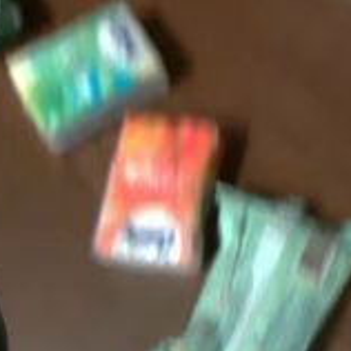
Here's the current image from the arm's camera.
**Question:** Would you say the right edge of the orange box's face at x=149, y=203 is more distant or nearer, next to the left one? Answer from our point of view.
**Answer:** Nearer.

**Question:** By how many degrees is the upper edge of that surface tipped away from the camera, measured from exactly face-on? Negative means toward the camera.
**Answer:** 12

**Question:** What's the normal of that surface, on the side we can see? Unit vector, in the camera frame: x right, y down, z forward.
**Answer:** [-0.36, -0.23, -0.91]

